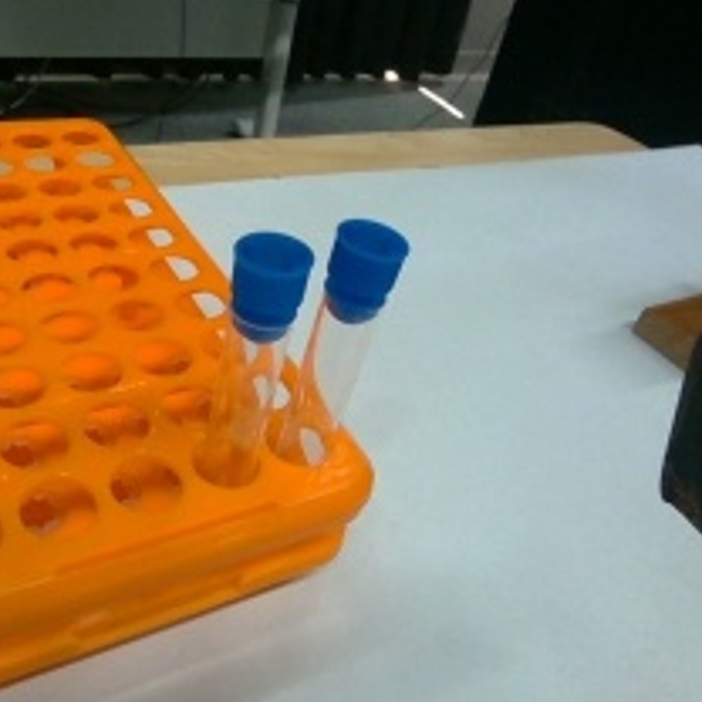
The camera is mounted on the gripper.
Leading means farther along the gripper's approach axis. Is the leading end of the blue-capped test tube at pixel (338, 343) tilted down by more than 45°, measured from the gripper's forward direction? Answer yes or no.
yes

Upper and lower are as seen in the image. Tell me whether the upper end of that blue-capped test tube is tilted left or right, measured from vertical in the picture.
right

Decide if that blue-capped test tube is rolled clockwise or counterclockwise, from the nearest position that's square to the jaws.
clockwise

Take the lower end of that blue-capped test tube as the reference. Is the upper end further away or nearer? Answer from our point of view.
nearer

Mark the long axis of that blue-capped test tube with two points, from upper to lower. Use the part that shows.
(382, 224) and (294, 461)

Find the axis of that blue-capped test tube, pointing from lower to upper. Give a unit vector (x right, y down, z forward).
x=0.27, y=-0.69, z=-0.67

